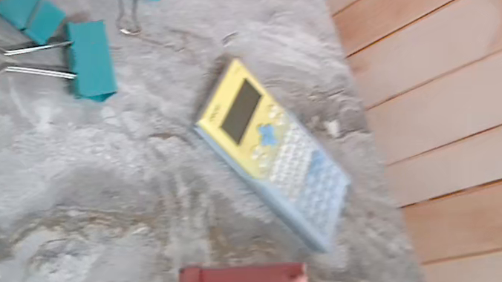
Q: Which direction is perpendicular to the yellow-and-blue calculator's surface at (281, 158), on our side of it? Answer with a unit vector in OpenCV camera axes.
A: [0.66, -0.27, -0.70]
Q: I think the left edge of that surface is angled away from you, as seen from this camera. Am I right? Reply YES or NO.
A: NO
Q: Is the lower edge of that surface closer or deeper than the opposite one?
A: Closer.
